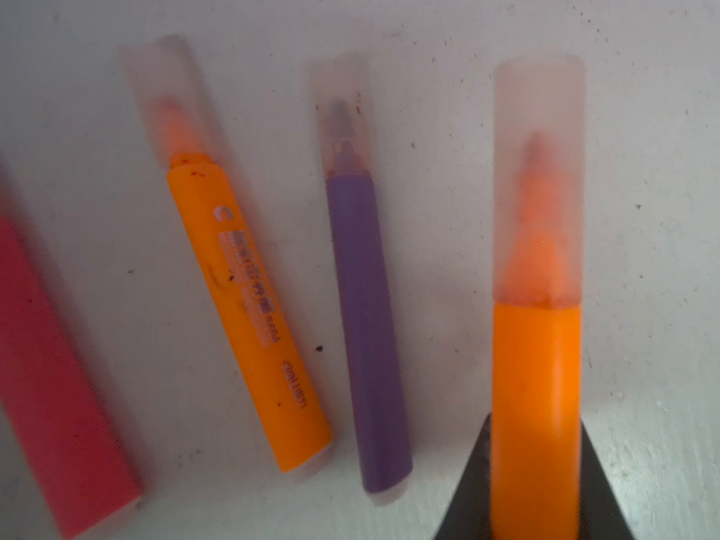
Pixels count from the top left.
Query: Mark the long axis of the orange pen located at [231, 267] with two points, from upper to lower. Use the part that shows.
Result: [138, 37] and [310, 464]
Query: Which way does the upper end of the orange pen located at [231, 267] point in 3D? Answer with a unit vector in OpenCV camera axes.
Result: [-0.40, -0.90, 0.19]
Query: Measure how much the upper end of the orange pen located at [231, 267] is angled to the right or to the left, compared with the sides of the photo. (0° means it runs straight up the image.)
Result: 22° left
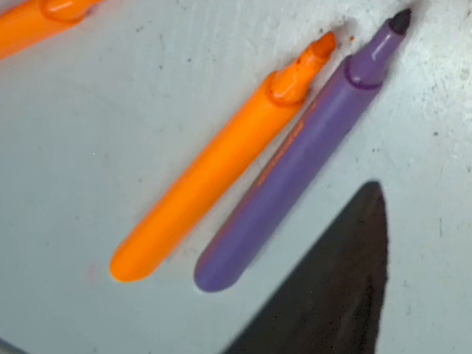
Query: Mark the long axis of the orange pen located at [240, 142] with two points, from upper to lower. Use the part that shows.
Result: [335, 36] and [117, 280]
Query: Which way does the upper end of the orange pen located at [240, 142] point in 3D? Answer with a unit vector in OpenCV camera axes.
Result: [0.44, -0.48, -0.76]
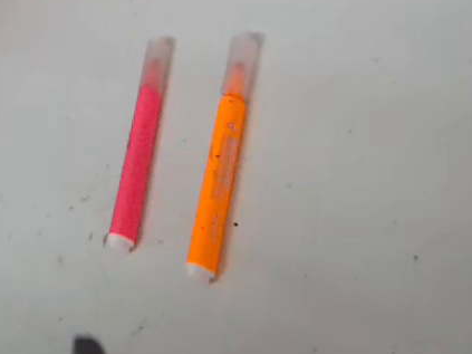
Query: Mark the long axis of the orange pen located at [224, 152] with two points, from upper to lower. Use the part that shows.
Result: [248, 31] and [200, 279]
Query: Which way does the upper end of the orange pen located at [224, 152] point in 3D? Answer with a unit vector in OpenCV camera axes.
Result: [0.20, -0.88, 0.43]
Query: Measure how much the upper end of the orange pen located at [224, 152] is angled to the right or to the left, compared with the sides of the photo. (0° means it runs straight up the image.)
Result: 11° right
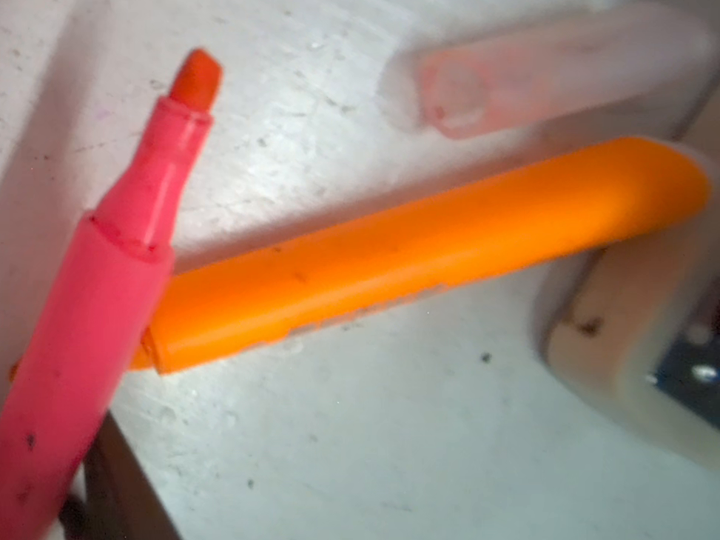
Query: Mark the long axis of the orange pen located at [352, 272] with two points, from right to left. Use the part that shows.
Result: [703, 156] and [127, 345]
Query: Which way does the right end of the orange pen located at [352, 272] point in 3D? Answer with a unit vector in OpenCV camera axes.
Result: [0.82, -0.35, 0.45]
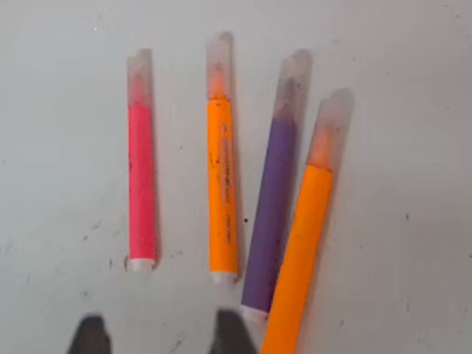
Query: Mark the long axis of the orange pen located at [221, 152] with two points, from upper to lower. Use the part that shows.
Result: [217, 33] and [226, 282]
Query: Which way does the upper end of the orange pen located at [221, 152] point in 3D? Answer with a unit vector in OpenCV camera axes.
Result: [-0.03, -0.94, 0.34]
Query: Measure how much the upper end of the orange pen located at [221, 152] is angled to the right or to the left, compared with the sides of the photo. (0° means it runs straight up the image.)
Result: 2° left
